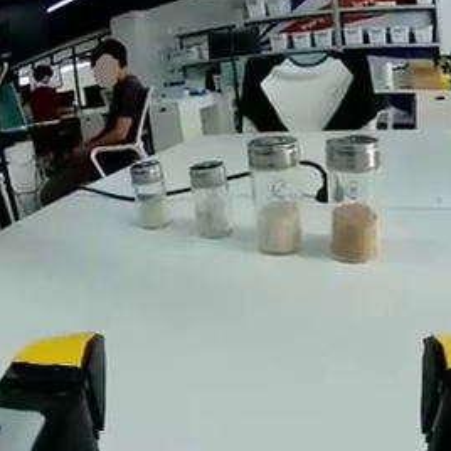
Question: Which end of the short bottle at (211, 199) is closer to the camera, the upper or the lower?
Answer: the upper end

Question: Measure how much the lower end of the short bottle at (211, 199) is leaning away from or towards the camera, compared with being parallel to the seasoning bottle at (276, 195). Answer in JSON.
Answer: {"direction": "none", "degrees": 0}

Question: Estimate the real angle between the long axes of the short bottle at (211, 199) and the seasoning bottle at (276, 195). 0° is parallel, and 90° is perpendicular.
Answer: 0°

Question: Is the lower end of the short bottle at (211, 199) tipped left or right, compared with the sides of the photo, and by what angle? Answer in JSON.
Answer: {"direction": "right", "degrees": 7}

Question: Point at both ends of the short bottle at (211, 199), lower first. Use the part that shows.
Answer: (216, 238) and (207, 161)

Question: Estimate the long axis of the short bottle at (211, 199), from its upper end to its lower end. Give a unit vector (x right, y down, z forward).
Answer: [0.11, 0.92, 0.37]

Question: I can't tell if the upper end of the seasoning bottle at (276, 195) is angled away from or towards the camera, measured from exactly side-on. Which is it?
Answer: towards

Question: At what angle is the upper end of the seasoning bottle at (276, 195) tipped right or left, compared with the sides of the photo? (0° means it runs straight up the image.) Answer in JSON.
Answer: {"direction": "left", "degrees": 4}

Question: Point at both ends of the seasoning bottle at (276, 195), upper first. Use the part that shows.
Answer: (272, 135) and (281, 254)

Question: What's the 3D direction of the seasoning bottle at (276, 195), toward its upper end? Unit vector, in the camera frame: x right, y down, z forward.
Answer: [-0.12, -0.92, -0.38]

